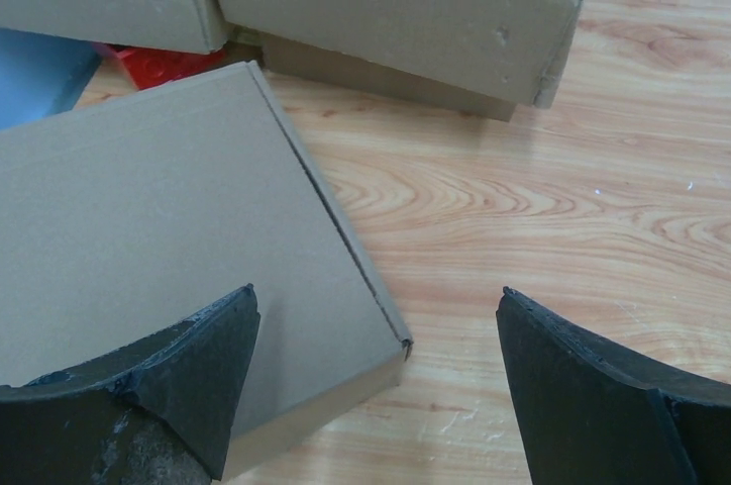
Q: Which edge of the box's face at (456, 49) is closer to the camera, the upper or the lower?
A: the upper edge
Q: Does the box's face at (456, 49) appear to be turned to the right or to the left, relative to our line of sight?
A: to the left
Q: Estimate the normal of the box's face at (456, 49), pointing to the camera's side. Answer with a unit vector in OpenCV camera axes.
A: (-0.37, 0.82, -0.43)
